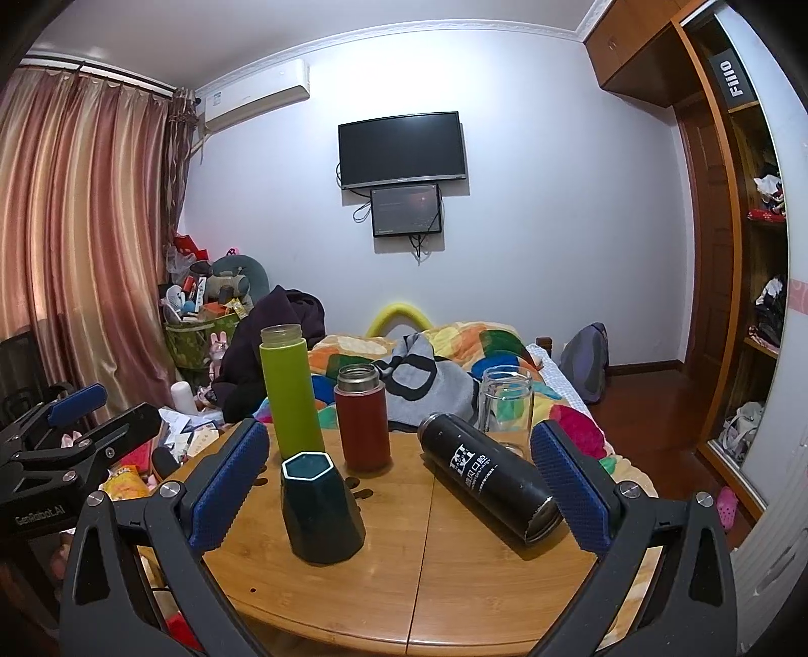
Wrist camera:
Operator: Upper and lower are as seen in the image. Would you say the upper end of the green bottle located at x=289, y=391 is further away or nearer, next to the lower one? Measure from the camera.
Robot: nearer
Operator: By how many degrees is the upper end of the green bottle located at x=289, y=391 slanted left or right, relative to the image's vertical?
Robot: left by 10°
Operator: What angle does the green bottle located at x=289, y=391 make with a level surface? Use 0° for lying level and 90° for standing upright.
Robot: 89°
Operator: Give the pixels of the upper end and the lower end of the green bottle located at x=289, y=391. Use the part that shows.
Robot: x=279, y=325 and x=302, y=456
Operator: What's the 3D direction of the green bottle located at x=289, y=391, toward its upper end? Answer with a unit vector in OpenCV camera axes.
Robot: [-0.06, -0.98, -0.17]
